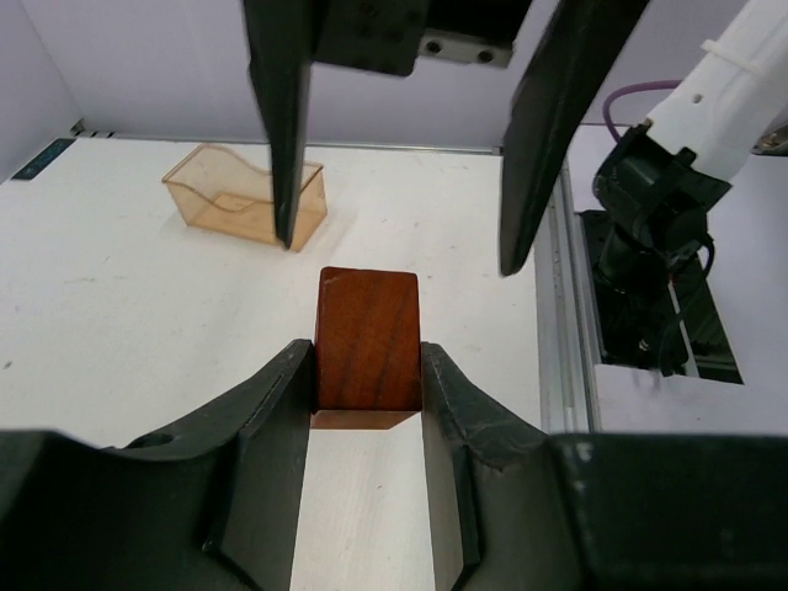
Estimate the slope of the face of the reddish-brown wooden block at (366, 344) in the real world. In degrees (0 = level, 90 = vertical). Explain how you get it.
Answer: Normal (right, down, forward): x=0.16, y=-0.38, z=-0.91
Up: x=-0.03, y=-0.67, z=-0.74
Result: 22 deg
